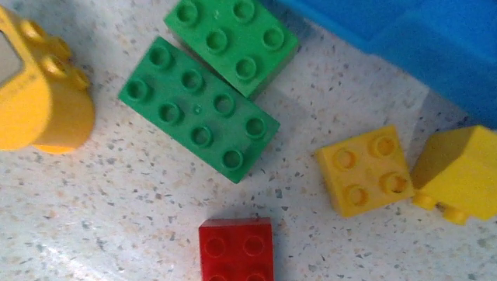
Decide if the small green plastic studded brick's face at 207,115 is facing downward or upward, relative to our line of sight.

Up

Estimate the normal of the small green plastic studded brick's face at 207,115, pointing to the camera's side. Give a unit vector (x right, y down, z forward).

[-0.05, -0.09, -1.00]

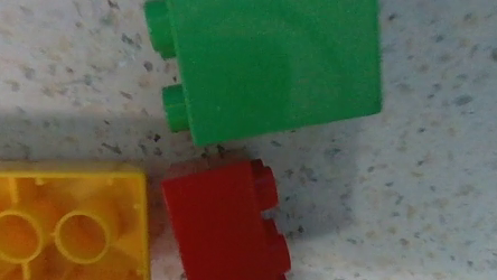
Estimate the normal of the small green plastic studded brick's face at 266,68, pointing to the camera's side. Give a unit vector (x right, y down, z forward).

[0.07, 0.12, -0.99]

